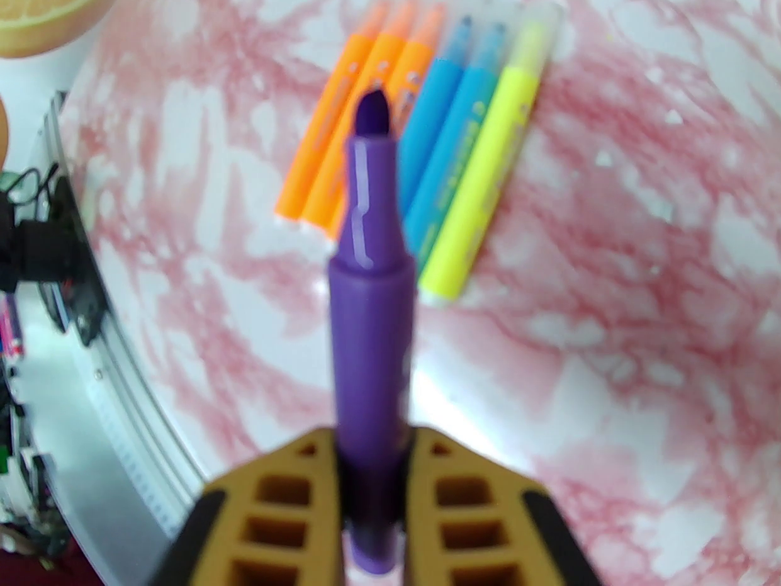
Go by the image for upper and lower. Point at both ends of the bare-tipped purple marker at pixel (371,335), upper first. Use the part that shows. (373,88) and (371,572)
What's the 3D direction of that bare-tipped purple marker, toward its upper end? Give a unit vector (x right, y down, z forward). x=0.02, y=-0.93, z=-0.37
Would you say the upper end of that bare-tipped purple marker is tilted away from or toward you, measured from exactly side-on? Toward me
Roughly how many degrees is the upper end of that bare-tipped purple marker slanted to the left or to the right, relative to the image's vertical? 0°
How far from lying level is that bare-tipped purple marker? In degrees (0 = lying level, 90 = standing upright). 17°
